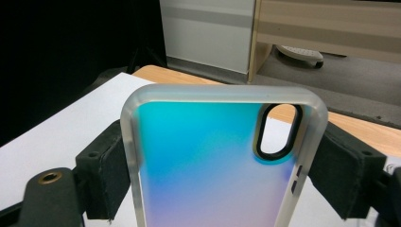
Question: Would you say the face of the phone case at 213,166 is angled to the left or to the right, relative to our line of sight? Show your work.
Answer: Normal (right, down, forward): [0.07, 0.43, -0.90]
Result: to the right

